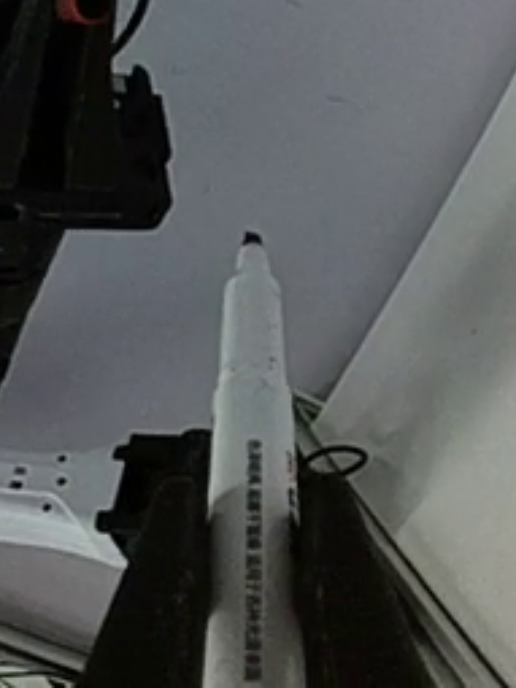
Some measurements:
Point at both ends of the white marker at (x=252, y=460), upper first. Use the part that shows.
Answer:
(x=252, y=233) and (x=252, y=687)
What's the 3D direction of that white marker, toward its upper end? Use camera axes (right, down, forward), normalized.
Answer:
[0.00, -0.64, 0.77]
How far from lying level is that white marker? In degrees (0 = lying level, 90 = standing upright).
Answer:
0°
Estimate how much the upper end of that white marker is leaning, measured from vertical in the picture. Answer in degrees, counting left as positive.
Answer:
0
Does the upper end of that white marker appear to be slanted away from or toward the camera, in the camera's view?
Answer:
away
